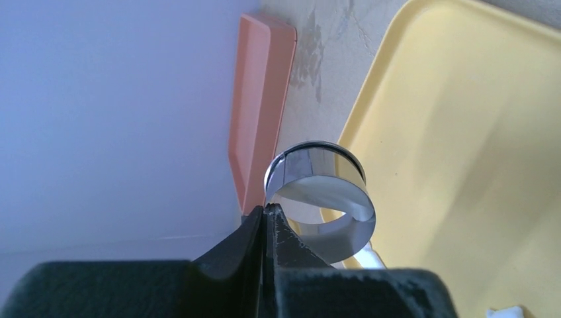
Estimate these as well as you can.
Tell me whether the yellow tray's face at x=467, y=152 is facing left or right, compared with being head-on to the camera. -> left
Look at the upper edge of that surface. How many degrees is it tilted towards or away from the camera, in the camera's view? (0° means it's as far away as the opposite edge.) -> 0 degrees
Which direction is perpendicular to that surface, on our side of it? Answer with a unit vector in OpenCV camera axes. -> (-0.94, 0.01, -0.34)
